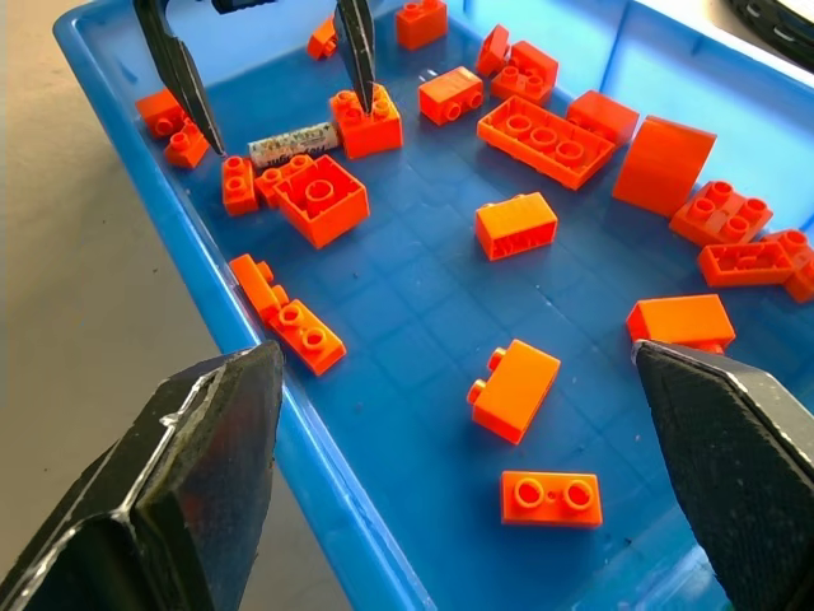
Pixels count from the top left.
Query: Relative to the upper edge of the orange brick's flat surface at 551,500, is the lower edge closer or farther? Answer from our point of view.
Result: closer
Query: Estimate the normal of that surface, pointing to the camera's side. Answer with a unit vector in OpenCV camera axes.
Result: x=-0.08, y=-0.51, z=-0.86
